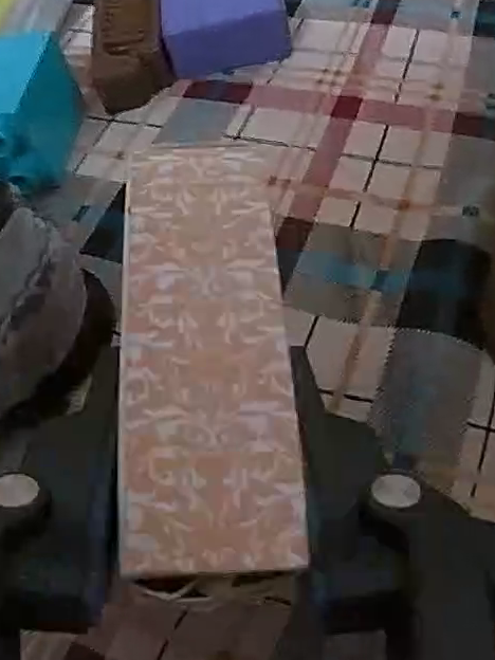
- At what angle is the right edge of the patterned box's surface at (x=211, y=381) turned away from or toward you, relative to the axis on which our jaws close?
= 3° toward
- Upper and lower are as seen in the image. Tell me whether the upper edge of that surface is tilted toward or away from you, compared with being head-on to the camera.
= away
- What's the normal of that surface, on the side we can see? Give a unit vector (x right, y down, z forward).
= (0.02, -0.51, -0.86)
